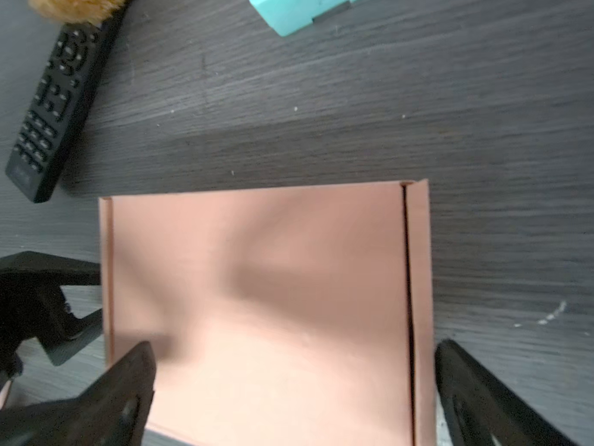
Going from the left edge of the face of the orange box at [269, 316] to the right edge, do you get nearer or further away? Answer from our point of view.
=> nearer
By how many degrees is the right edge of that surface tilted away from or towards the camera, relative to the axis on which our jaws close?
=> towards the camera by 21°
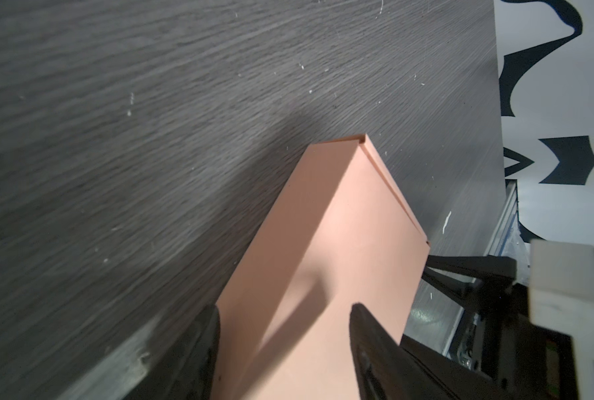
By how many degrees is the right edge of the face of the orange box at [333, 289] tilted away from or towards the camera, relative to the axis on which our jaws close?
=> away from the camera by 34°
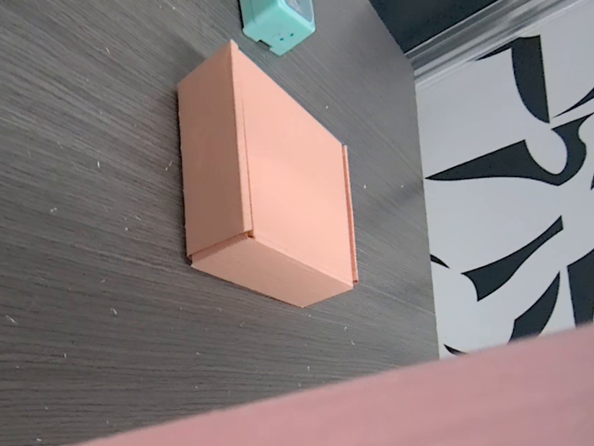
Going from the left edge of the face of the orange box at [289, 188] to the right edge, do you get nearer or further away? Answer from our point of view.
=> further away
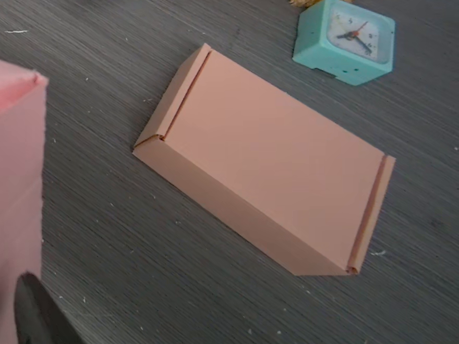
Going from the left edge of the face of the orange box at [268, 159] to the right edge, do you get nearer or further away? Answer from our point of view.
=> further away
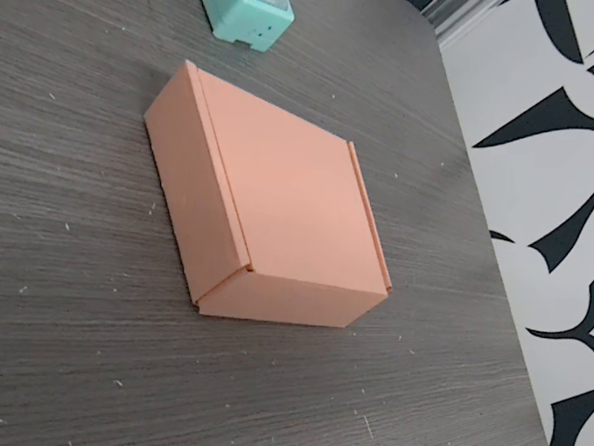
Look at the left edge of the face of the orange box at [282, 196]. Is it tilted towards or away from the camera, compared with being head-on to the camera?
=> towards the camera
